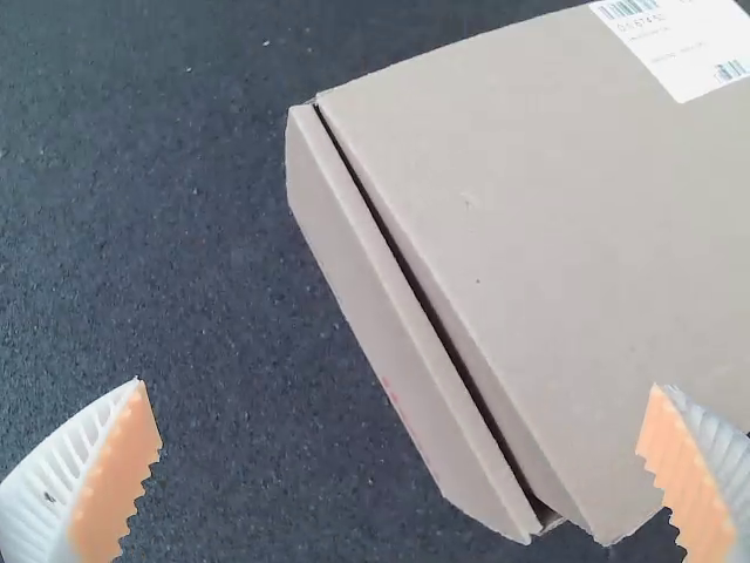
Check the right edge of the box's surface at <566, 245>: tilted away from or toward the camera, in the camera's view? away from the camera
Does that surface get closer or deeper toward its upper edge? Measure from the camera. deeper
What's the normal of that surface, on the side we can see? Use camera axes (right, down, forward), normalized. [0.08, -0.24, -0.97]
